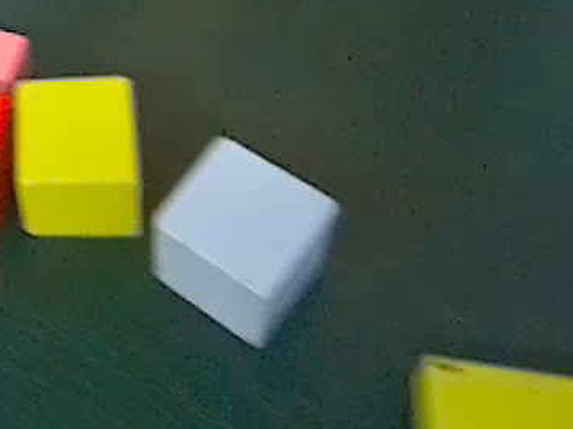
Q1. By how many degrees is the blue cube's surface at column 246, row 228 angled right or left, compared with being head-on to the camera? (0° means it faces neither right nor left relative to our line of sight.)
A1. right by 5°

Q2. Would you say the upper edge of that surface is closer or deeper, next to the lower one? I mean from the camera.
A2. deeper

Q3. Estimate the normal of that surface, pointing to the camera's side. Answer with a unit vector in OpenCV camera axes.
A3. [0.10, -0.44, -0.89]

